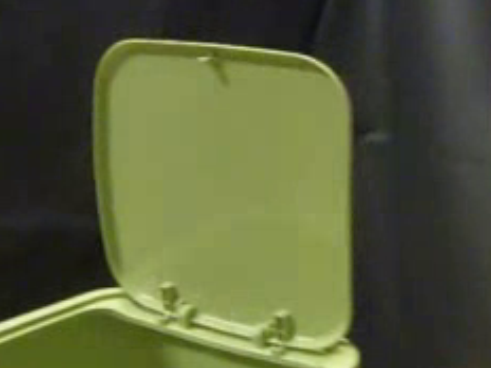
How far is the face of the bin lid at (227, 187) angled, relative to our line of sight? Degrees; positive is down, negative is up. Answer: 16
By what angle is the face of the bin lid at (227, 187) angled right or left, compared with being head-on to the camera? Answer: 32 degrees left
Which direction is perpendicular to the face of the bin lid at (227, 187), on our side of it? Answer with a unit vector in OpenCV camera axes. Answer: [-0.50, 0.22, -0.84]
